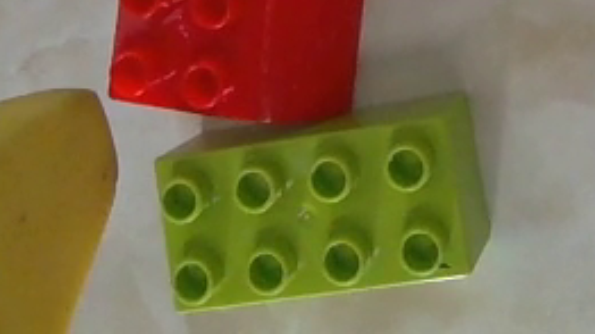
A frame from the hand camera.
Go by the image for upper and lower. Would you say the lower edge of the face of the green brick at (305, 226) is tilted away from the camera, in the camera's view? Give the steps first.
Normal (right, down, forward): x=-0.39, y=0.23, z=-0.89
Result: yes
